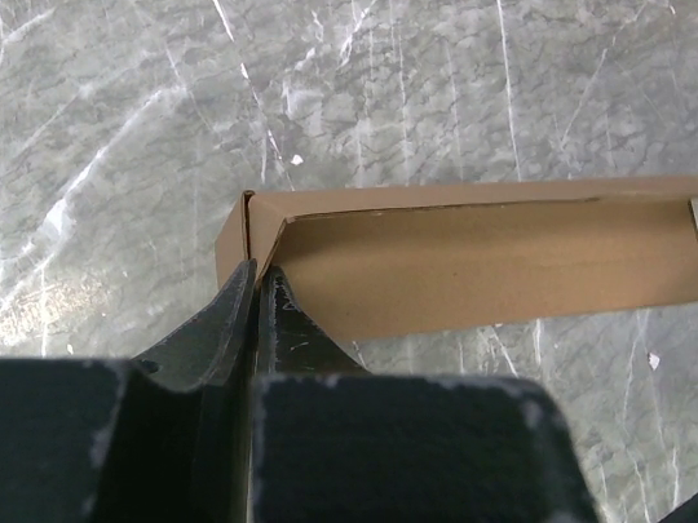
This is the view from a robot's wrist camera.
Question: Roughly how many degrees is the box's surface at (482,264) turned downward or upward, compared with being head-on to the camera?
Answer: down by 1 deg

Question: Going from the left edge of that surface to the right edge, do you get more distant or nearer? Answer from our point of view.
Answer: more distant

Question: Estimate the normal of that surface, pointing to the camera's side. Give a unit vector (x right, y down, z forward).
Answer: x=0.33, y=0.02, z=-0.94

